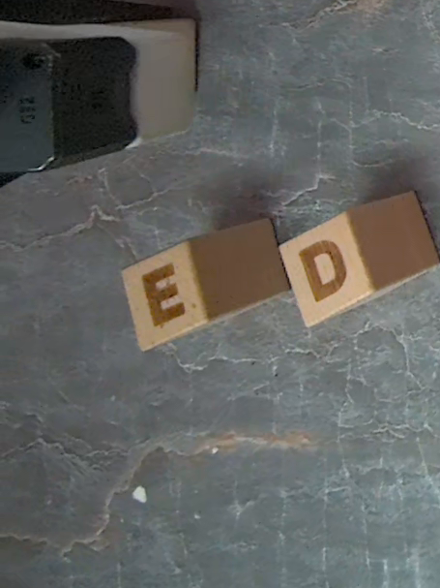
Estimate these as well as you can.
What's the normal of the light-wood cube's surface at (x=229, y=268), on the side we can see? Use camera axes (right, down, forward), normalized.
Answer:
[0.55, -0.23, -0.80]
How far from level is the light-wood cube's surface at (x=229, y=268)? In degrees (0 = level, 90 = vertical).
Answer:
90°.
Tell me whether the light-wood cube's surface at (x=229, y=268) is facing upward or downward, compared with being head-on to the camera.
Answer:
Up.
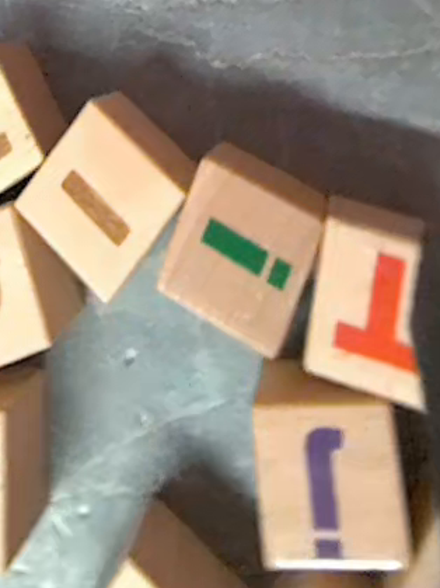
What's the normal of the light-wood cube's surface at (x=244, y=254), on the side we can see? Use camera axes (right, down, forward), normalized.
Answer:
[-0.14, 0.22, -0.97]
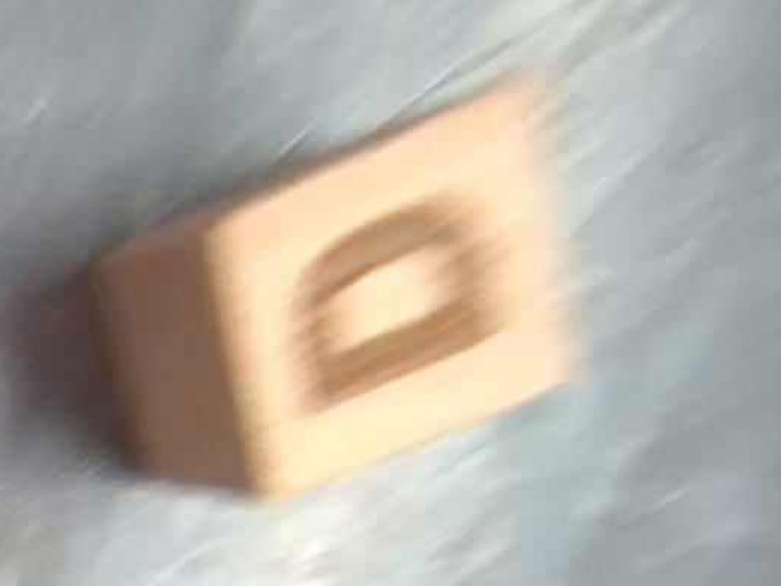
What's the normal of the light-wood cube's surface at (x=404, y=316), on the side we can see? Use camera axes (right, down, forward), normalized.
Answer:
[0.52, 0.00, -0.85]
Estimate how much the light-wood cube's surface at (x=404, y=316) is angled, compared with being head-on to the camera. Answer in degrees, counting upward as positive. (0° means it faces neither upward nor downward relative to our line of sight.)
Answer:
-1
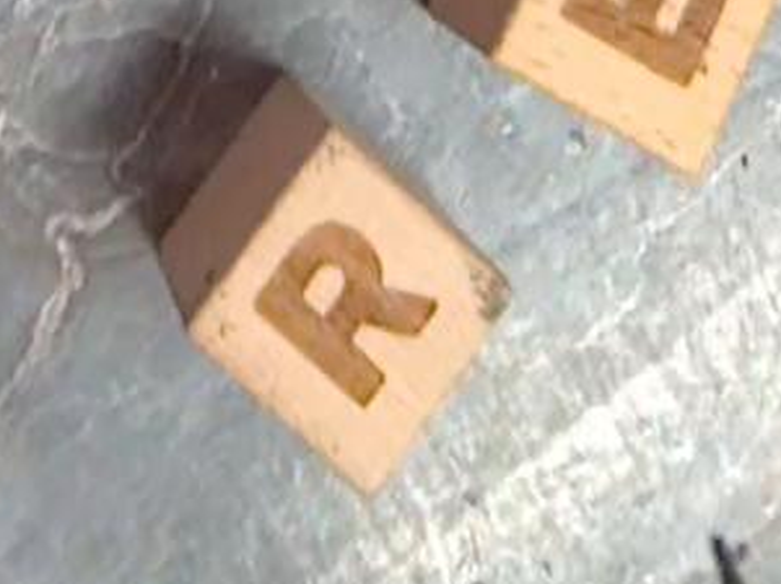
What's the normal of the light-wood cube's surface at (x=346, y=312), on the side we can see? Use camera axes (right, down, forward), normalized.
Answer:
[0.24, 0.29, -0.92]
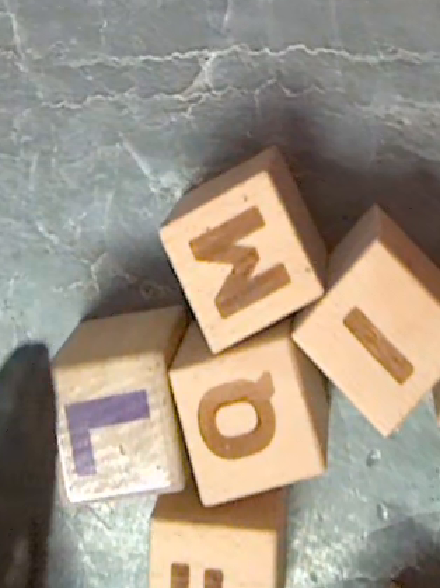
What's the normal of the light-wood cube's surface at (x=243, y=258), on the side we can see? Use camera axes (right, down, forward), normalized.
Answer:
[-0.14, 0.31, -0.94]
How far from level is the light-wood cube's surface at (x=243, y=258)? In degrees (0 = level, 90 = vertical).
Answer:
0°.
